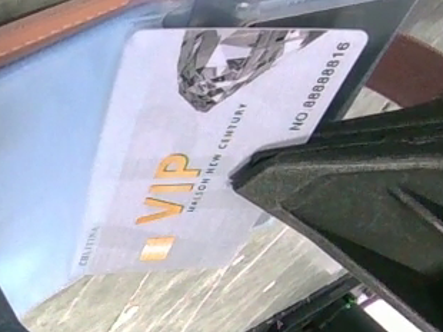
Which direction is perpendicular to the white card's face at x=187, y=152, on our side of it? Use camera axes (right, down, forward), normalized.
[0.37, 0.71, -0.60]
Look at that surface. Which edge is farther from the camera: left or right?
right
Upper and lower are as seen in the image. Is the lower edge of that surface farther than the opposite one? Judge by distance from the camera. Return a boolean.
true
